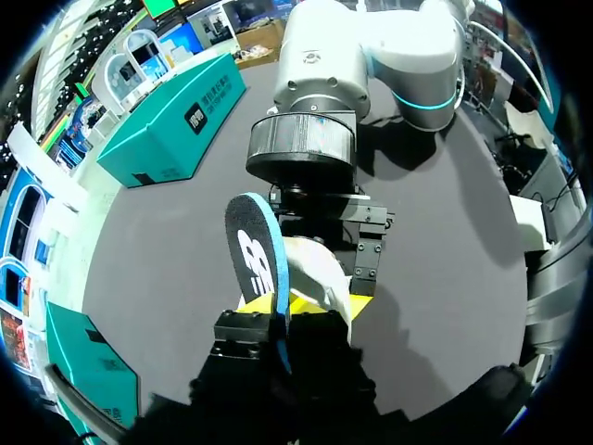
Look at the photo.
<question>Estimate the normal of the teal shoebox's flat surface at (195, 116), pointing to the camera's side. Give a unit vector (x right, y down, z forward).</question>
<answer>x=0.96, y=0.06, z=-0.26</answer>
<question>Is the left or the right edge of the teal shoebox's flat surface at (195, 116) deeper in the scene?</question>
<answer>The right edge</answer>
